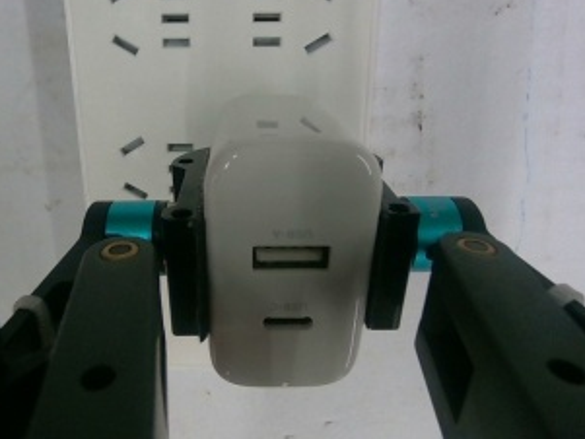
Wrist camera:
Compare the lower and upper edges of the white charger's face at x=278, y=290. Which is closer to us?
the upper edge

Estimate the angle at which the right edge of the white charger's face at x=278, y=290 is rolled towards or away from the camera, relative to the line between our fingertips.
0 degrees

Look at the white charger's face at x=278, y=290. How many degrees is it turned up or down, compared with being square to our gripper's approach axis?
5 degrees down

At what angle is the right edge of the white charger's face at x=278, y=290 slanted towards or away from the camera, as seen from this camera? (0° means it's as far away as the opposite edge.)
6 degrees away from the camera

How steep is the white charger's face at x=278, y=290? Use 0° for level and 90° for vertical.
7 degrees

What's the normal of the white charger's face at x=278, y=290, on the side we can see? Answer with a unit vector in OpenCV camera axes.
[0.12, 0.42, -0.90]

